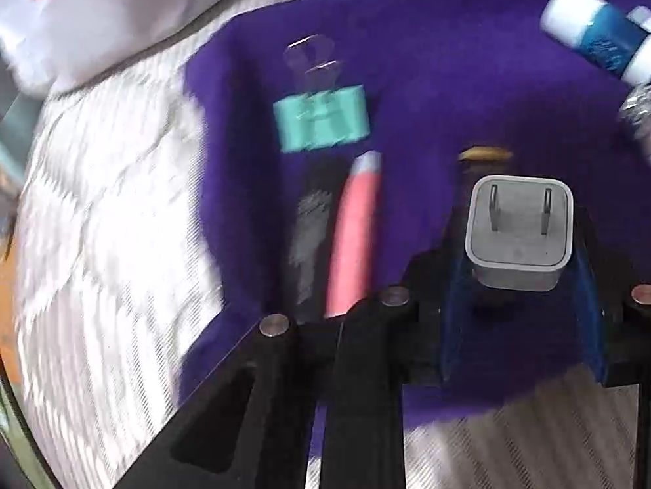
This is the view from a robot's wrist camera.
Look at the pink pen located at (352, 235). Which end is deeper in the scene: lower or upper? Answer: Upper.
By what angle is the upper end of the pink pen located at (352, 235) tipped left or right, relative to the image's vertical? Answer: 8° right.
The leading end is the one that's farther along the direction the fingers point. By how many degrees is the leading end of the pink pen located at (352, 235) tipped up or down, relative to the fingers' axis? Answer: 38° up.
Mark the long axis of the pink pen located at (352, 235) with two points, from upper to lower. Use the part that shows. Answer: (367, 149) and (343, 320)
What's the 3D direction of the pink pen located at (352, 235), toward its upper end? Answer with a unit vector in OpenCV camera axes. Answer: (0.18, -0.94, 0.28)
